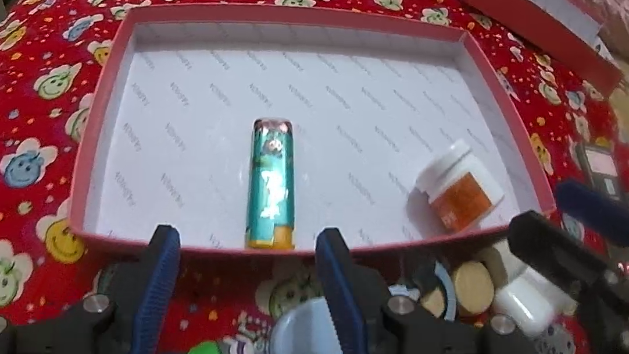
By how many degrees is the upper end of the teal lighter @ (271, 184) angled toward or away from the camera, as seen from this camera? away by 29 degrees
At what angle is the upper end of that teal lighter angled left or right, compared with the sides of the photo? right by 3 degrees
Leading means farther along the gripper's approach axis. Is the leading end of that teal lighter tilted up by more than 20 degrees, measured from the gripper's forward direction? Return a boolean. true
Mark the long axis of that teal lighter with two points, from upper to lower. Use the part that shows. (274, 119) and (267, 249)
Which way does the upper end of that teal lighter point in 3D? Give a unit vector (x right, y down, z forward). x=-0.02, y=-0.88, z=0.48
